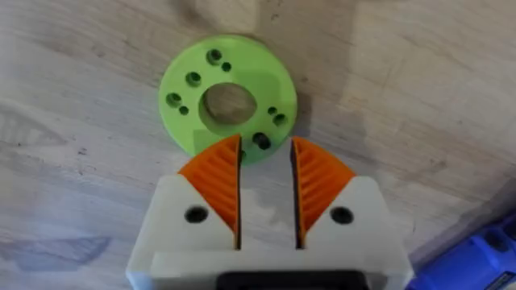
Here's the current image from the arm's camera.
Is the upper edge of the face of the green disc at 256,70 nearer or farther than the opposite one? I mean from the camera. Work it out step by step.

Normal (right, down, forward): [0.02, 0.49, -0.87]
Result: Nearer

